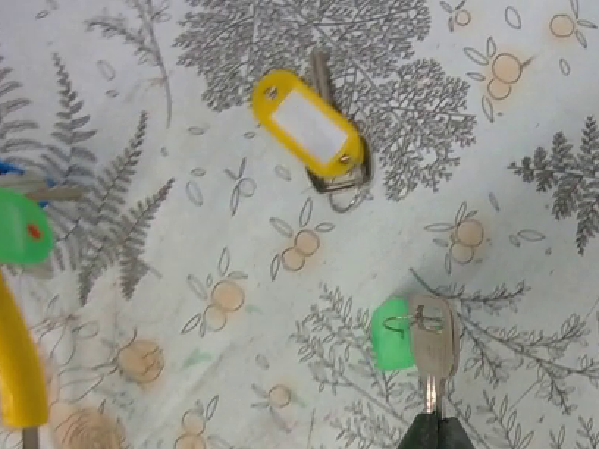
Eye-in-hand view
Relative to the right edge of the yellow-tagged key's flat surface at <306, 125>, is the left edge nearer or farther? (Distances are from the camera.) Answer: farther
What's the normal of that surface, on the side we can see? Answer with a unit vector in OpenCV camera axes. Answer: x=-0.43, y=-0.20, z=-0.88
